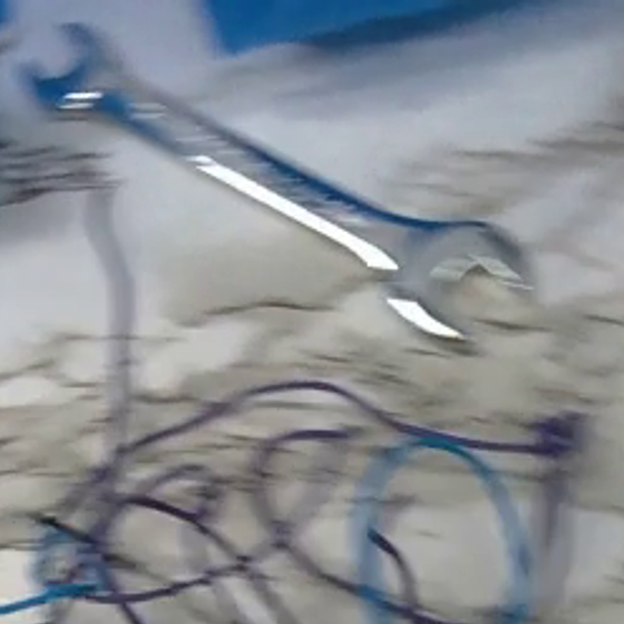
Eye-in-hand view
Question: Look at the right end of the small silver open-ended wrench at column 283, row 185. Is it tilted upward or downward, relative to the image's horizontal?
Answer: downward

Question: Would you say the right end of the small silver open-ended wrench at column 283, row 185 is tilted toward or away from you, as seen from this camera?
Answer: toward me

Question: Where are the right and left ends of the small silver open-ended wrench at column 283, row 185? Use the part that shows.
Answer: column 515, row 317 and column 34, row 46

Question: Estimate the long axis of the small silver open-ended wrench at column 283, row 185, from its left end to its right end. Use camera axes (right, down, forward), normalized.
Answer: (0.80, 0.47, -0.36)

